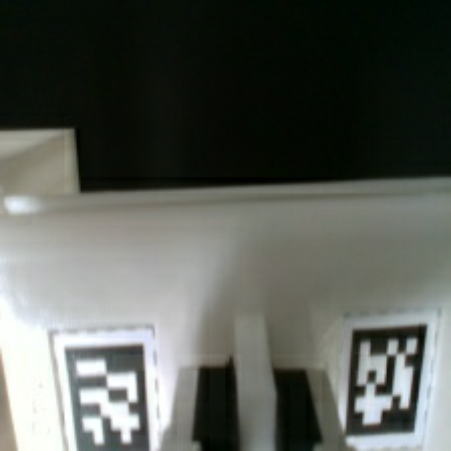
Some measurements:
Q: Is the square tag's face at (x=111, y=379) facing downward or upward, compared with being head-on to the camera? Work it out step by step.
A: Normal (right, down, forward): x=0.01, y=0.32, z=-0.95
Result: down
